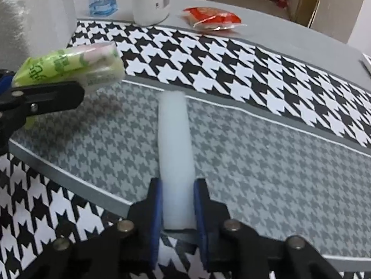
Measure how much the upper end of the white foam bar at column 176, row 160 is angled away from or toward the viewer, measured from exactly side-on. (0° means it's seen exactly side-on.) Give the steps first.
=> Ends: upper column 170, row 90; lower column 181, row 229
Axis, lower to upper (right, down, forward): (-0.10, -0.80, 0.59)
Result: 35° away from the viewer
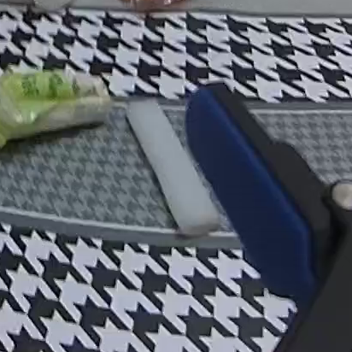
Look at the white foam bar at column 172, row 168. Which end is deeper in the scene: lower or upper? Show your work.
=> Ends: lower column 204, row 236; upper column 138, row 100
Axis, upper to lower (right, down, forward): (0.36, 0.71, -0.60)
Result: the upper end
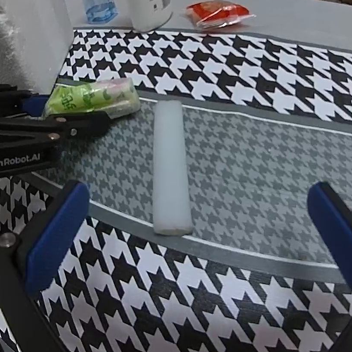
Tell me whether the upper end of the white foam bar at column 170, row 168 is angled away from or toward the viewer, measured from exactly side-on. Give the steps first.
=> Ends: upper column 168, row 100; lower column 172, row 235
Axis, lower to upper (right, down, forward): (-0.03, -0.84, 0.54)
Result: away from the viewer
